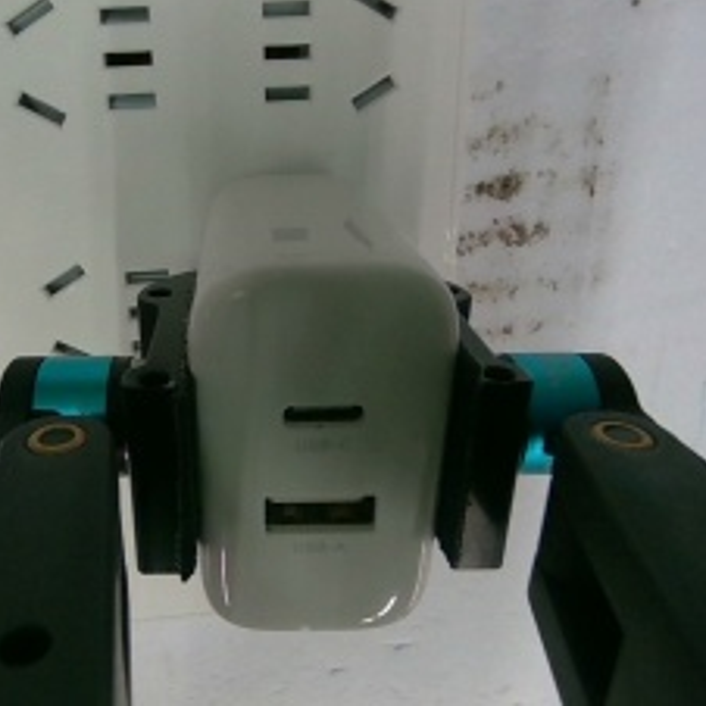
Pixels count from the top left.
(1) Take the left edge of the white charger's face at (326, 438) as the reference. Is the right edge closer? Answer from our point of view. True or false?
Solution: False.
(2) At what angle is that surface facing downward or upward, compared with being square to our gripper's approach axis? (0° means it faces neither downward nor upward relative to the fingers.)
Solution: 1 deg down.
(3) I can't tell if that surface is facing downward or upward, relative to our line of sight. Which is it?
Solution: Down.
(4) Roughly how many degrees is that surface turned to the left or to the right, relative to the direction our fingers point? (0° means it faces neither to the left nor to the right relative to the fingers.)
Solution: 1 deg right.
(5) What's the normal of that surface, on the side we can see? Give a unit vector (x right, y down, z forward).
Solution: x=0.20, y=0.35, z=-0.92
